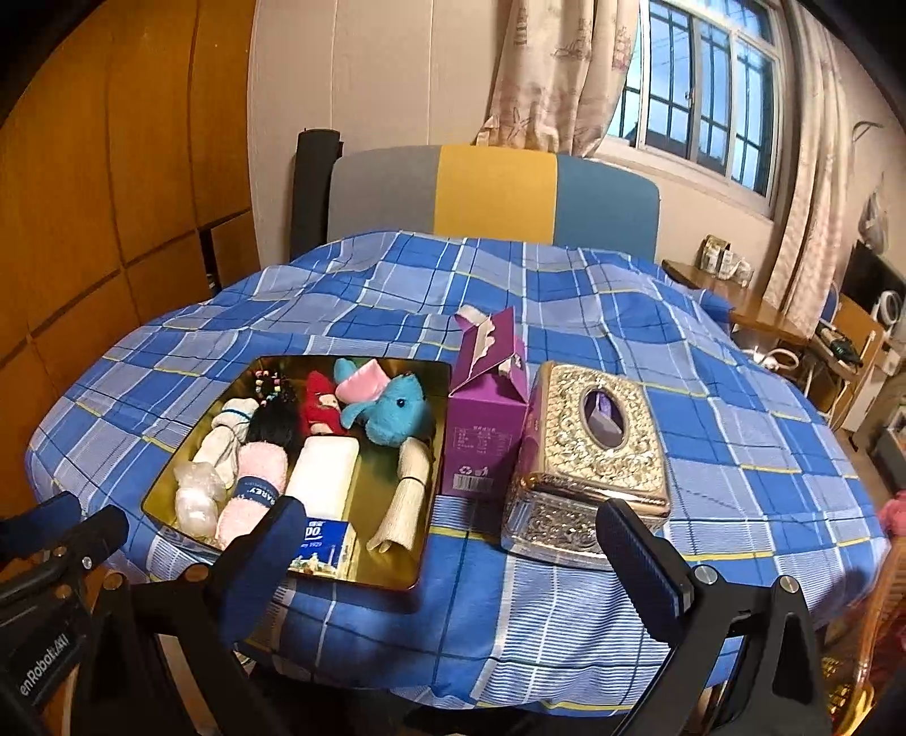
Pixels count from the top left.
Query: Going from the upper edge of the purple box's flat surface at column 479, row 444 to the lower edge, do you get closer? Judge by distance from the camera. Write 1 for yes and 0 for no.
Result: 0
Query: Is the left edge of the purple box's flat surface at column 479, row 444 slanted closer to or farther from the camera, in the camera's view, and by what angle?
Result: 4 degrees farther from the camera
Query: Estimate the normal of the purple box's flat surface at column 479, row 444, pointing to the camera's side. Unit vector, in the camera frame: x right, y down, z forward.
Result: x=-0.12, y=0.51, z=-0.85
